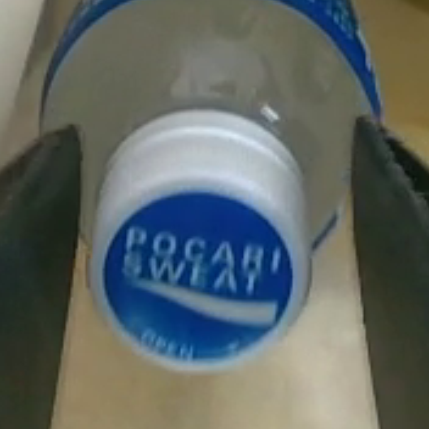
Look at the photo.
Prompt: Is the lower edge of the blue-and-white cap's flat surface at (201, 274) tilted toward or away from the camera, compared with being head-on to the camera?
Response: away

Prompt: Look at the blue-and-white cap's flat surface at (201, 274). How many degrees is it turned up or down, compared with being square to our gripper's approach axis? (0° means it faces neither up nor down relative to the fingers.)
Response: 38 deg up

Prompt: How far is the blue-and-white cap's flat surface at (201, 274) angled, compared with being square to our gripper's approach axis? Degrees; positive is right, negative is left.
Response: -1

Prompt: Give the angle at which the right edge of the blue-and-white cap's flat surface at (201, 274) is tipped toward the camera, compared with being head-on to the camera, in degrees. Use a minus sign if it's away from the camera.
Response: 3

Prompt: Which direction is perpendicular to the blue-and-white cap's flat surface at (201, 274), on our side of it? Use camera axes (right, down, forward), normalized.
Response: [-0.03, 0.39, -0.92]

